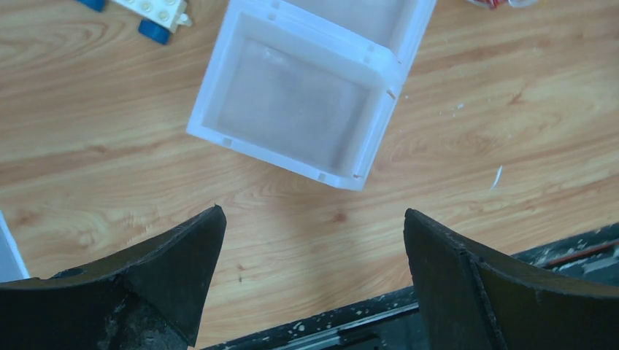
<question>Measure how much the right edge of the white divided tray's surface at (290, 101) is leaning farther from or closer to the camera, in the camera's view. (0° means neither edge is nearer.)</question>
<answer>3 degrees farther</answer>
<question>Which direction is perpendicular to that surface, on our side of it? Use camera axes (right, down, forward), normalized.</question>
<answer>[0.11, 0.14, -0.98]</answer>
